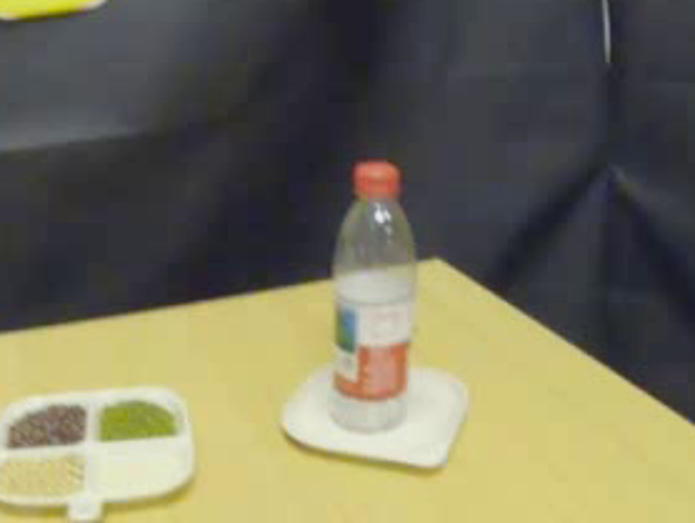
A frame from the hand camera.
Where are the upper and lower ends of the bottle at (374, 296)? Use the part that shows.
(373, 161) and (368, 431)

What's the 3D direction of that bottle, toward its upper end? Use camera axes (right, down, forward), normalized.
x=0.00, y=-0.98, z=-0.19

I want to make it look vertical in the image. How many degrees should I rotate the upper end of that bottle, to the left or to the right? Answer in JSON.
{"turn": "left", "degrees": 1}

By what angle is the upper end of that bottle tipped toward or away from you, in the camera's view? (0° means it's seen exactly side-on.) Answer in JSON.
{"direction": "toward", "degrees": 14}

